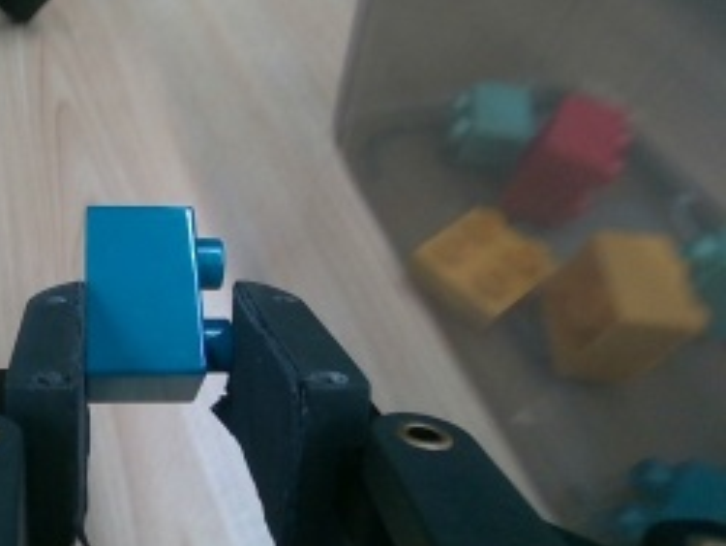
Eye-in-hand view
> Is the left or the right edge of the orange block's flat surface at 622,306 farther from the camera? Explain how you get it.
Normal (right, down, forward): [-0.88, 0.26, -0.41]
Result: left
